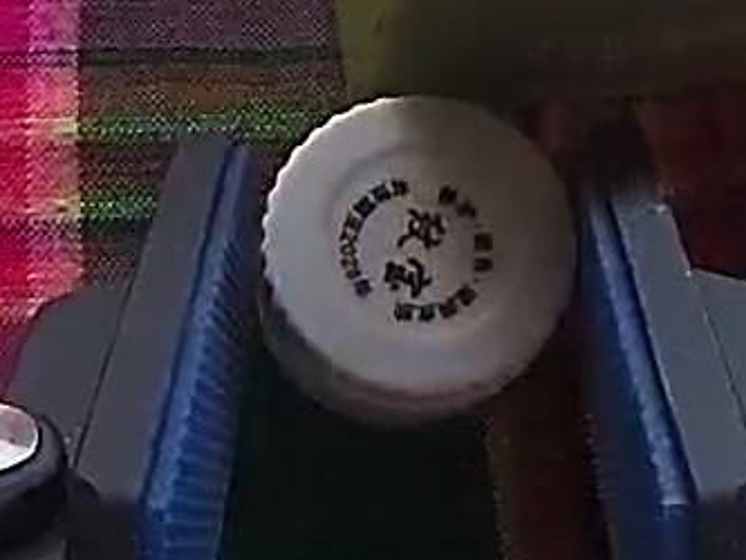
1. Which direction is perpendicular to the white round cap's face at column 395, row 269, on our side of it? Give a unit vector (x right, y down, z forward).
[0.06, -0.24, -0.97]
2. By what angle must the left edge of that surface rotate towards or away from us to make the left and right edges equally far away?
Turn it away from us by 4 degrees.
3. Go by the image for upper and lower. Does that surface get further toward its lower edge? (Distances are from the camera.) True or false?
False.
